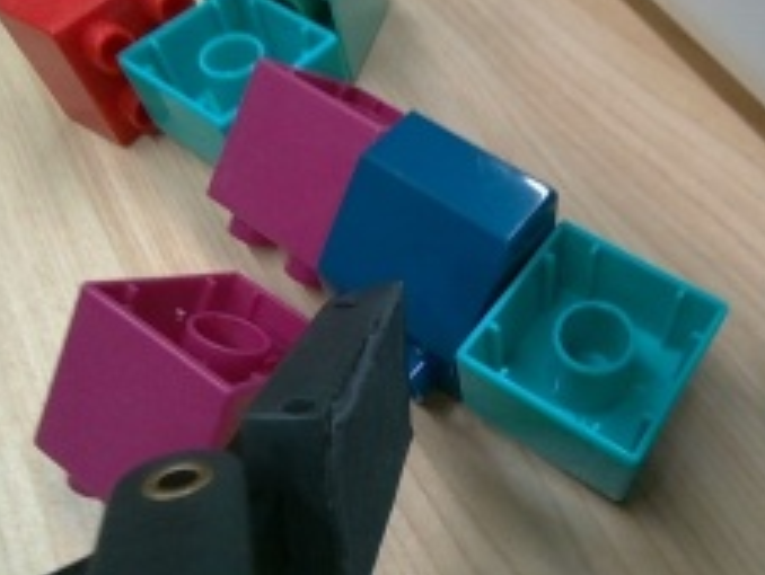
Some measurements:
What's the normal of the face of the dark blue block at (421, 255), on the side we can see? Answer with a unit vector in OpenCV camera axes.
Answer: [-0.57, 0.17, -0.80]
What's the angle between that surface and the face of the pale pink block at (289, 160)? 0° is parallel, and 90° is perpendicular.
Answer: 4°
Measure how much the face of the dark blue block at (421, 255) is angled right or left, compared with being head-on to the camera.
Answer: 32° left
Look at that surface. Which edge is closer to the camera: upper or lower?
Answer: upper
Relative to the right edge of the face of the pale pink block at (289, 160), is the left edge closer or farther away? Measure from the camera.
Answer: farther away
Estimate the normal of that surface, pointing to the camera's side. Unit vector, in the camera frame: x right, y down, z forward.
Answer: [-0.56, 0.10, -0.83]
